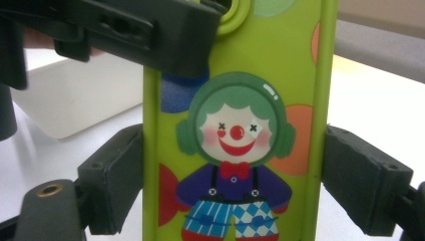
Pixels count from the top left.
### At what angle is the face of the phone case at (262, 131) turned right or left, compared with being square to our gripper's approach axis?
2° left

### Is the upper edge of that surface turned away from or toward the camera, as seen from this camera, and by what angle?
8° toward the camera

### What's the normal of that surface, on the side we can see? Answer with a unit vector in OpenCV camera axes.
(-0.02, 0.09, -1.00)

